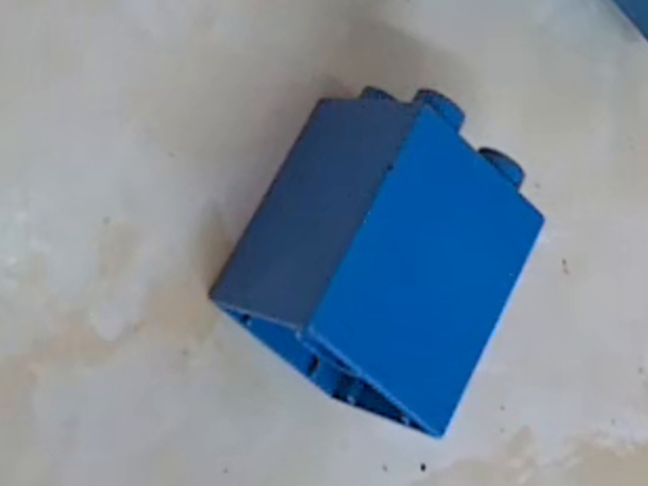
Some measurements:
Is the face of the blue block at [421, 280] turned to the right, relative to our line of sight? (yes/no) yes
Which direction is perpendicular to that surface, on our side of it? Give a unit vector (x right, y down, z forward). [0.50, 0.09, -0.86]
